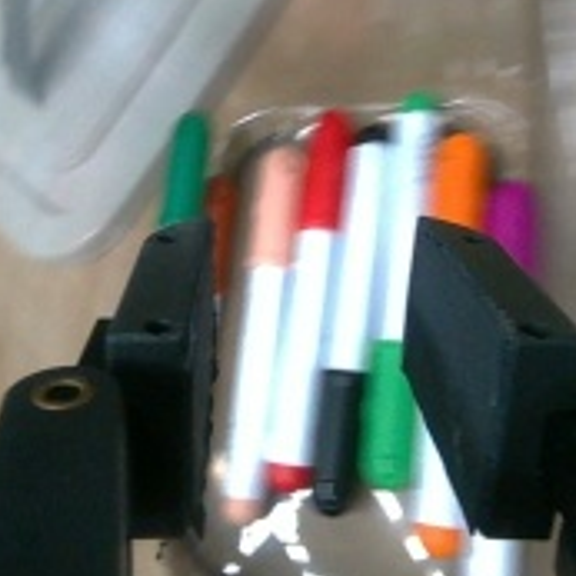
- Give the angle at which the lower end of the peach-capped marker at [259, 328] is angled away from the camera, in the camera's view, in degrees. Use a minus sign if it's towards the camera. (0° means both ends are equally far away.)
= -7
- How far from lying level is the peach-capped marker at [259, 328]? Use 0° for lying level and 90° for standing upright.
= 0°
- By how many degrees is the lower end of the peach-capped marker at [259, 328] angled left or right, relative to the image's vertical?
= 7° left
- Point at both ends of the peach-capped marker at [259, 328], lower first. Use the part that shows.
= [234, 521] and [281, 144]
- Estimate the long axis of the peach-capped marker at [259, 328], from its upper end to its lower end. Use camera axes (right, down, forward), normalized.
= x=-0.12, y=0.98, z=-0.17
